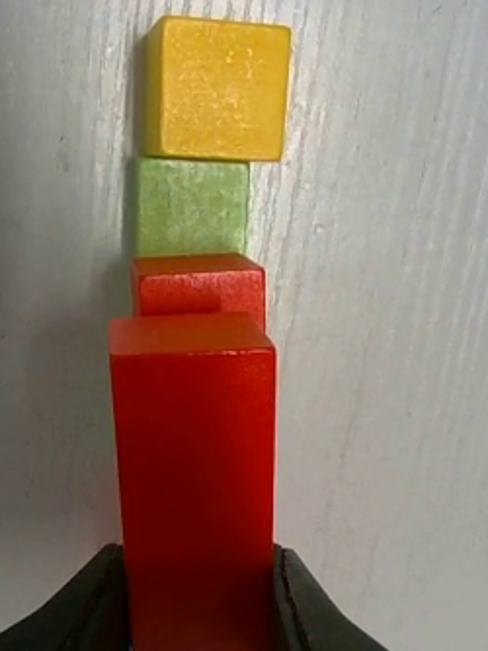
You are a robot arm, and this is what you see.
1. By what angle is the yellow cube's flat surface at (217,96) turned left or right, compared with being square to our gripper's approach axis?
right by 13 degrees
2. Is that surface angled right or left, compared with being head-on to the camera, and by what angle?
right by 11 degrees
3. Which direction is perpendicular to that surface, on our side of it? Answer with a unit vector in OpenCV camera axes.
x=0.21, y=0.19, z=-0.96
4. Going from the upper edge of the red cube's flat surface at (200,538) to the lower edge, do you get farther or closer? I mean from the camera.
farther
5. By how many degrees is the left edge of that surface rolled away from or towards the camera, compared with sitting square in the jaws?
towards by 10 degrees
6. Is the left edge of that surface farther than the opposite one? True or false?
false
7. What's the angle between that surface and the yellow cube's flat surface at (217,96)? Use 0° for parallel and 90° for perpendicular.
2 degrees
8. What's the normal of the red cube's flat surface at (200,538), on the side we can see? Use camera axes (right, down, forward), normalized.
x=0.18, y=0.21, z=-0.96
